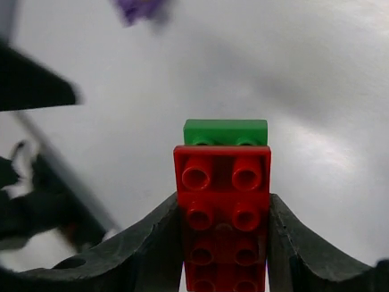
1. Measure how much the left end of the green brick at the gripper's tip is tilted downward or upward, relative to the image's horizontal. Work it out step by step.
Ends: left [184, 132]; right [267, 134]
Result: Upward by 2 degrees
